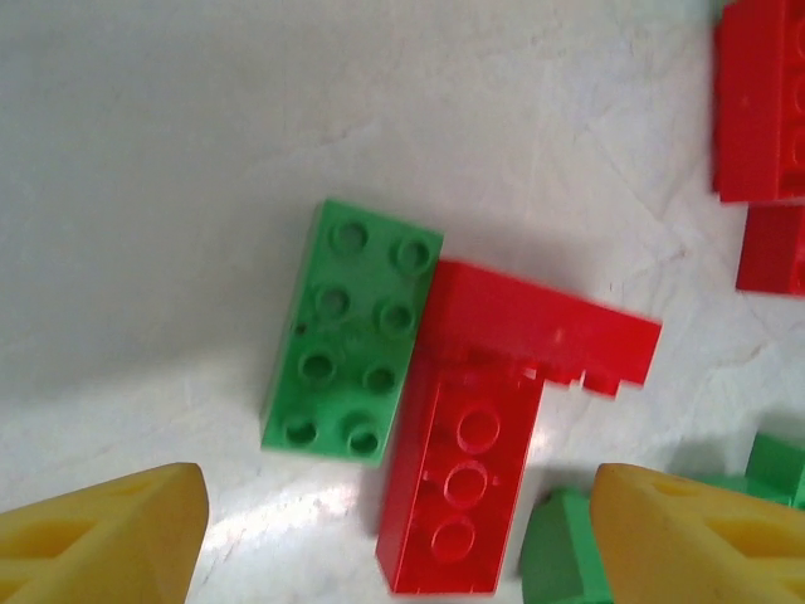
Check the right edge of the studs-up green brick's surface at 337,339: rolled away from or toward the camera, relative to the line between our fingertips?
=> Away
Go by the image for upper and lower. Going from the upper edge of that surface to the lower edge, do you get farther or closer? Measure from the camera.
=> Farther
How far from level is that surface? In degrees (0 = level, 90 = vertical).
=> 4 degrees
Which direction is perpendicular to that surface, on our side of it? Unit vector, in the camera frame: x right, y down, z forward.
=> x=0.23, y=0.09, z=-0.97
